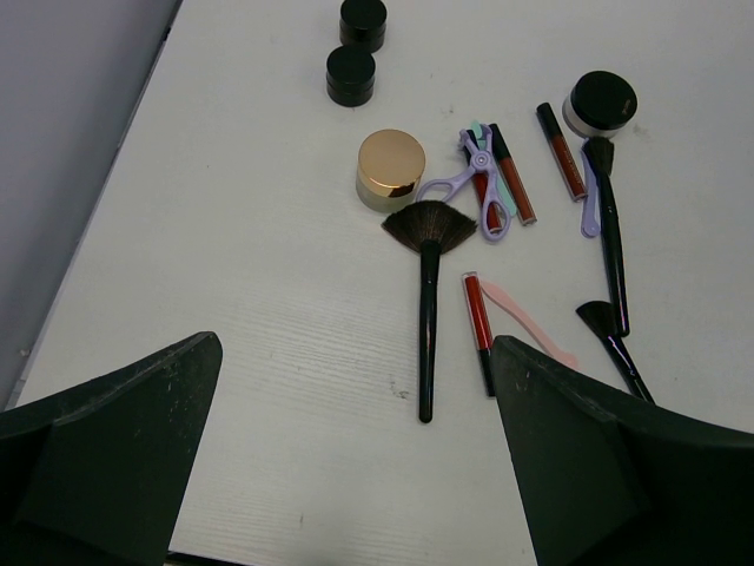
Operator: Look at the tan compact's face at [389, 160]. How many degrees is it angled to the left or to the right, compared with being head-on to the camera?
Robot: Right by 7°
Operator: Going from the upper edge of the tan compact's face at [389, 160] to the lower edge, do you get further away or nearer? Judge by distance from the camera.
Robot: Nearer
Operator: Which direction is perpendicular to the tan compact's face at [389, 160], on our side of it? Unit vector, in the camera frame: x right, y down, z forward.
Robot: x=0.09, y=-0.27, z=-0.96
